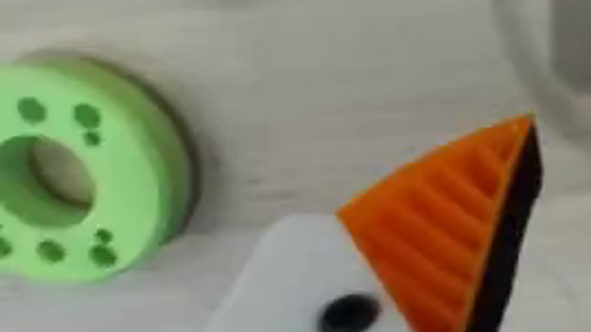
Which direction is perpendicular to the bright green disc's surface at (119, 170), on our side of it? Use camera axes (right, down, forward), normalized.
(-0.41, 0.36, -0.84)
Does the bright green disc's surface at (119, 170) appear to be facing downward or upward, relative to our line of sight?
down
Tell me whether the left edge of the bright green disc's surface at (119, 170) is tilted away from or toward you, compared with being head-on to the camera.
away
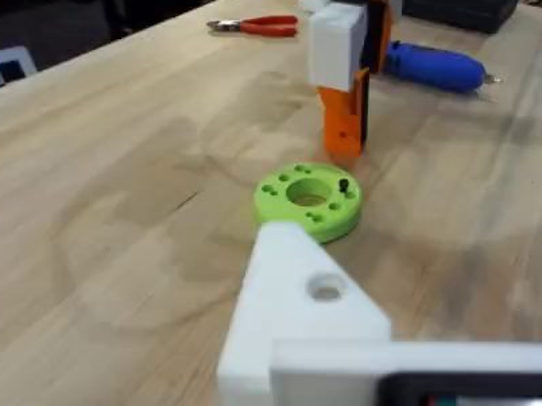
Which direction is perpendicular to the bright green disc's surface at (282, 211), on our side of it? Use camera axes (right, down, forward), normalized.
(-0.08, -0.76, -0.64)
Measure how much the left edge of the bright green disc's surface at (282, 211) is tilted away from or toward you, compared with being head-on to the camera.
6 degrees away
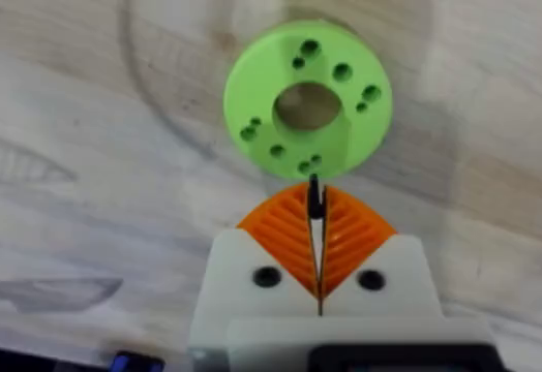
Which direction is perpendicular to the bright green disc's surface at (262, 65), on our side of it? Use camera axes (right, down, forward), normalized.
(-0.08, 0.60, -0.79)
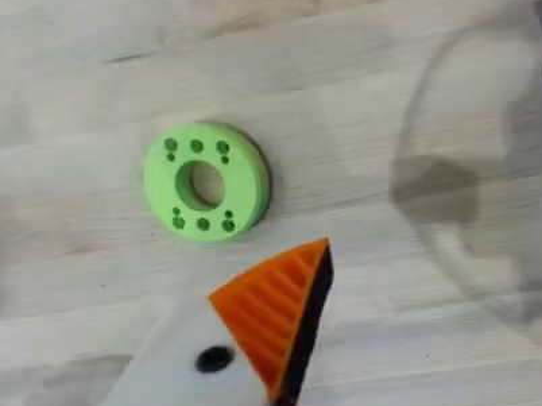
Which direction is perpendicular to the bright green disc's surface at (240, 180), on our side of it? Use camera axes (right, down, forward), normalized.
(-0.40, 0.19, -0.90)
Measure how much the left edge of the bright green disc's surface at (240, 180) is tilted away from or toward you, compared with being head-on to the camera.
27 degrees away
